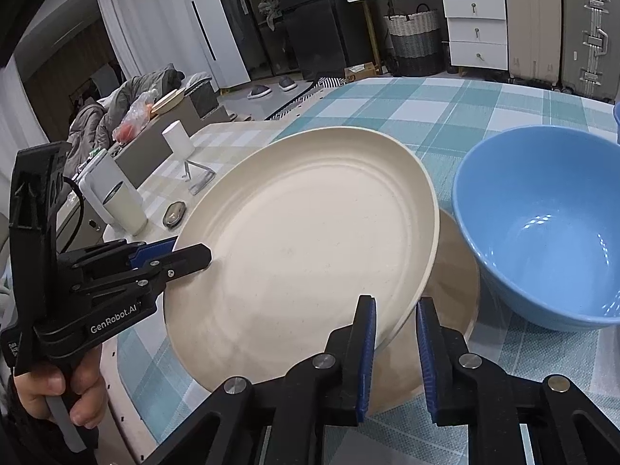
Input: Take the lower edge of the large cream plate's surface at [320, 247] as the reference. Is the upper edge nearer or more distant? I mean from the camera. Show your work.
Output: Normal (right, down, forward): [-0.42, -0.41, -0.80]
Result: more distant
